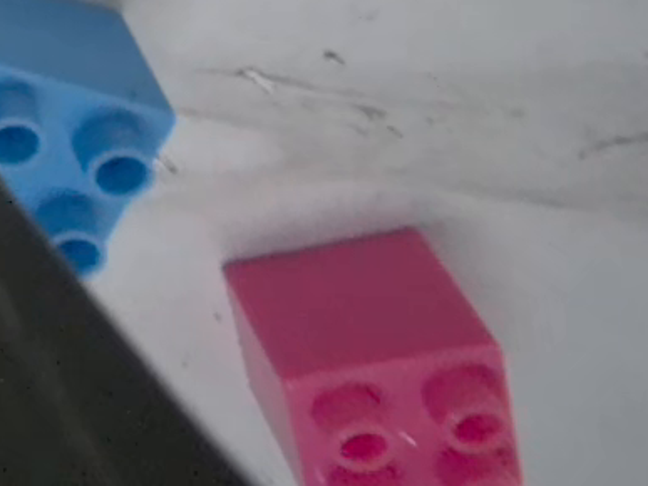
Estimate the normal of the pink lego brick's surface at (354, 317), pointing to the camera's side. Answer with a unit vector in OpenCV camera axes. [-0.05, -0.61, -0.79]
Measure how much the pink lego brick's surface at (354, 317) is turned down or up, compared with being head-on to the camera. 36 deg up
